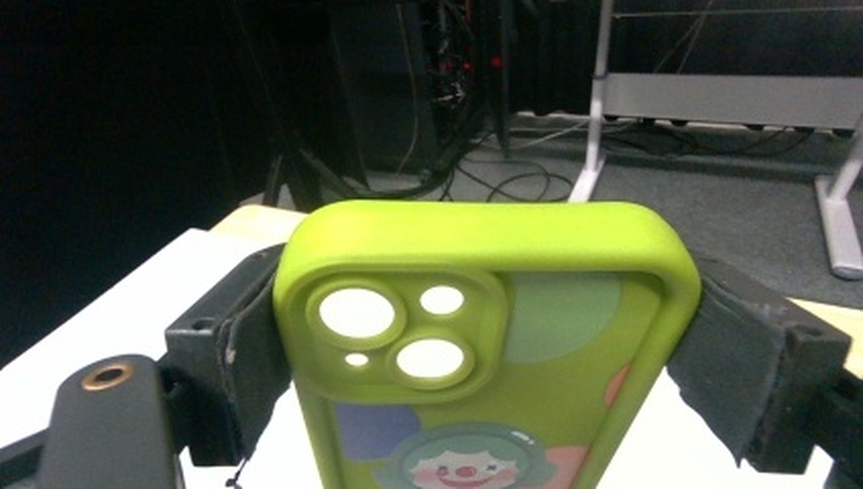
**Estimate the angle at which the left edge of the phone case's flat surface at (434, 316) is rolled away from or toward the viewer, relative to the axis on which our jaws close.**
2 degrees toward.

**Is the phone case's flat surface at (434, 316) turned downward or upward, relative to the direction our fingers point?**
Down.

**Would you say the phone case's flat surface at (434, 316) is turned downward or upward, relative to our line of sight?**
Down.

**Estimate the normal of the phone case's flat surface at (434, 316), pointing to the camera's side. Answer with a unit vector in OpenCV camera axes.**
(0.04, 0.55, -0.83)

